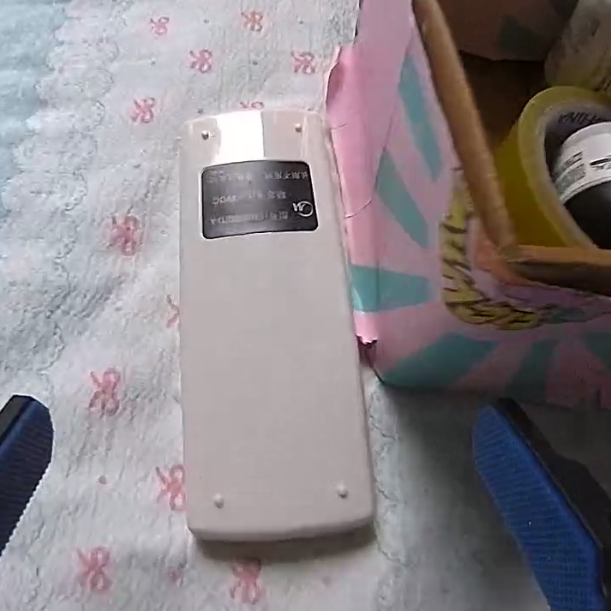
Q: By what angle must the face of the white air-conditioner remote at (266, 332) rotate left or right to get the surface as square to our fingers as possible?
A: Turn it 2 degrees right.
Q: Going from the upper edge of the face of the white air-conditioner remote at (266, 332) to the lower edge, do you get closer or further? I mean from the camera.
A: Closer.
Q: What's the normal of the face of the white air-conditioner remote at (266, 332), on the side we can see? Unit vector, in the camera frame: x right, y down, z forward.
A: [0.06, -0.33, -0.94]
